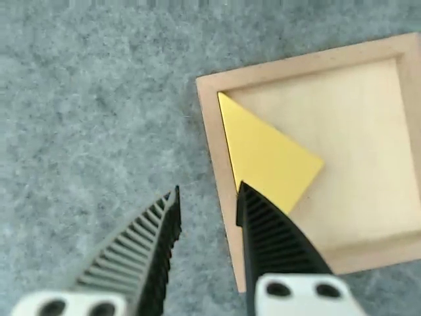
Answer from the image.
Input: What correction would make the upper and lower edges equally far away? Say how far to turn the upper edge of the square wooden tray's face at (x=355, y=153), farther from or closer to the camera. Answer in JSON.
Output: {"turn": "farther", "degrees": 1}
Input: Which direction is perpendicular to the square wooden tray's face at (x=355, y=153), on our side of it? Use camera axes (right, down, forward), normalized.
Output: (0.00, 0.04, -1.00)
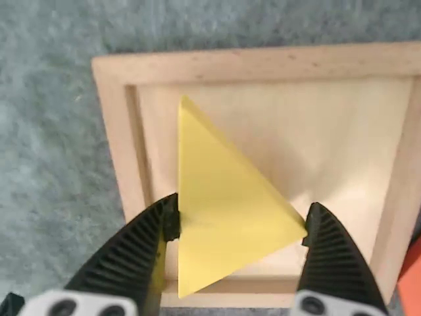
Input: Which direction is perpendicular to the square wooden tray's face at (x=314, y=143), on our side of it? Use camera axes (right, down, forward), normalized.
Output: (-0.05, 0.42, -0.91)
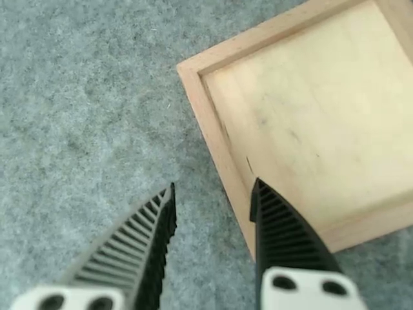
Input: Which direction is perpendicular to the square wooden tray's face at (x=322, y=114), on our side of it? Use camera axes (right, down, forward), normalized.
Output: (-0.19, -0.14, -0.97)
